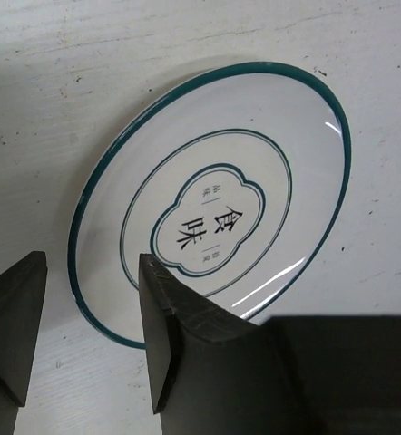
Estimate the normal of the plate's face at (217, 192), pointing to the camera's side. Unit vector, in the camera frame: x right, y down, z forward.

(0.53, 0.48, -0.70)

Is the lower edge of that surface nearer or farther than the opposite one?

Farther.

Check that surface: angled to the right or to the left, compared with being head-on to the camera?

To the right.

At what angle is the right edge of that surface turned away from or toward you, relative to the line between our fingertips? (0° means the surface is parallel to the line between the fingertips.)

20 degrees away from me.

